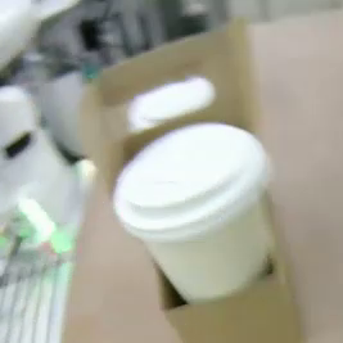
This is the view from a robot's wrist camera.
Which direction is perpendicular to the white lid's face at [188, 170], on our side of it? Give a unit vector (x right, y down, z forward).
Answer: (-0.33, -0.75, -0.58)
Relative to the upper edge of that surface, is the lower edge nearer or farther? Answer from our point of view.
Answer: Nearer.
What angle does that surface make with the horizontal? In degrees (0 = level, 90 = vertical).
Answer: 2 degrees.
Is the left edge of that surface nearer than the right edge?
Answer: No.
